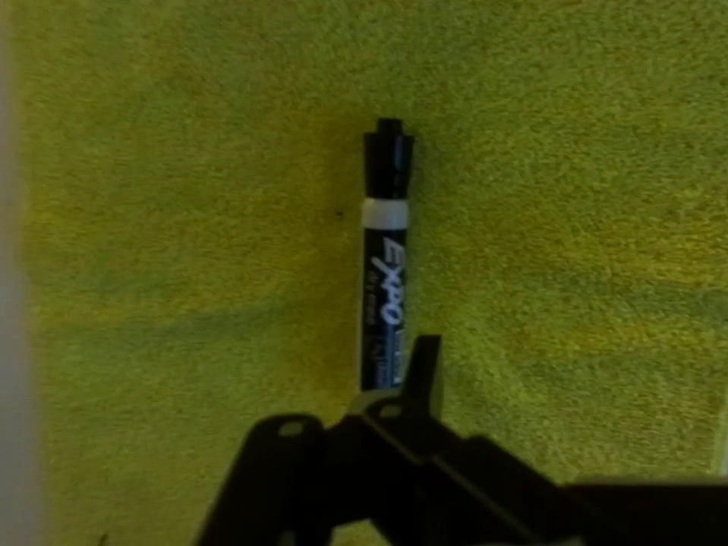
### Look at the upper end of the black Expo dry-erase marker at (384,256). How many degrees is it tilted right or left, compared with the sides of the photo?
3° right

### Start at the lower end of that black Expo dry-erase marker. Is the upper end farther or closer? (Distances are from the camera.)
closer

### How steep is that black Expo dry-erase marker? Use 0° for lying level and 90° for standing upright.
3°

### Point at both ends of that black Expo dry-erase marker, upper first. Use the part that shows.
(391,118) and (376,392)

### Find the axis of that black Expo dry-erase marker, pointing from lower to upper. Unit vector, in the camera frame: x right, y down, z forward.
(0.04, -0.98, -0.20)

